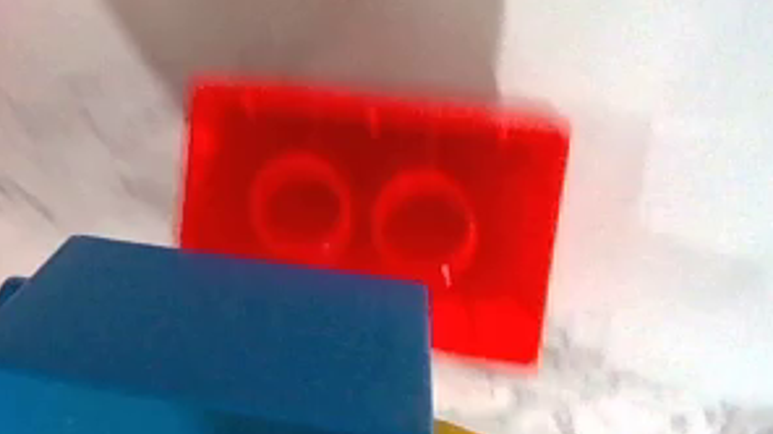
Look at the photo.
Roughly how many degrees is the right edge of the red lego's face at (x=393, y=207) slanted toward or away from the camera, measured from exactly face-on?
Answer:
Toward the camera by 3 degrees
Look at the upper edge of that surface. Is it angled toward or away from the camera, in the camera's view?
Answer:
Toward the camera
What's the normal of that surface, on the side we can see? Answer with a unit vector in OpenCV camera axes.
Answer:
x=-0.06, y=0.19, z=-0.98
